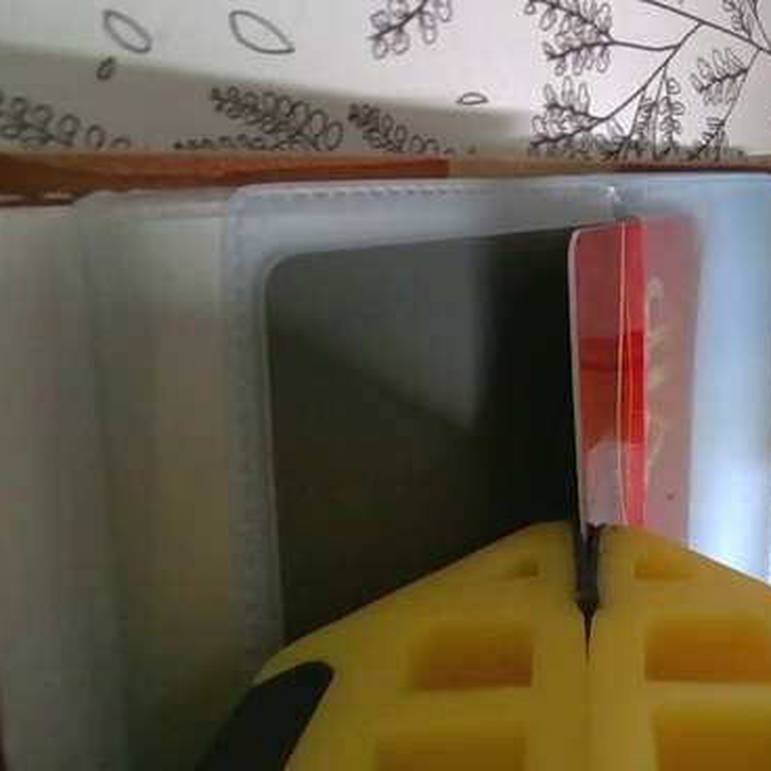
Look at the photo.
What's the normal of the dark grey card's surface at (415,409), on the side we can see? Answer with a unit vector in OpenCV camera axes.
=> (0.62, 0.14, -0.77)
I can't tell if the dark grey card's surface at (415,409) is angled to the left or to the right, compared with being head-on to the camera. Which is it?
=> Right.
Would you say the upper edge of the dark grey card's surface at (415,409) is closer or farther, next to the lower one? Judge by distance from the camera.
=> Closer.
